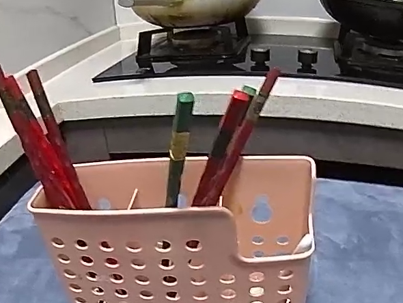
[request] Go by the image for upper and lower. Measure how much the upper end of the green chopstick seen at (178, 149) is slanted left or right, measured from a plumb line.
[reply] 11 degrees right
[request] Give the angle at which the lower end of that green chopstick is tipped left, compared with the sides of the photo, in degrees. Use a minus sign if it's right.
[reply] 8
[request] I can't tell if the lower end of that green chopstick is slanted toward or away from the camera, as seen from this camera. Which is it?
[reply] away from the camera
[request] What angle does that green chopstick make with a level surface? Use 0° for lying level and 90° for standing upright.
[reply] 66 degrees
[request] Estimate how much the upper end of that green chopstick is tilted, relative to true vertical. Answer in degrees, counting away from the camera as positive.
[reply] -22
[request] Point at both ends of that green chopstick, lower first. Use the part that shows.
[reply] (171, 207) and (186, 92)
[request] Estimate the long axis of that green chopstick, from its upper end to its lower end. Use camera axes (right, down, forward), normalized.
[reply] [-0.13, 0.68, 0.72]
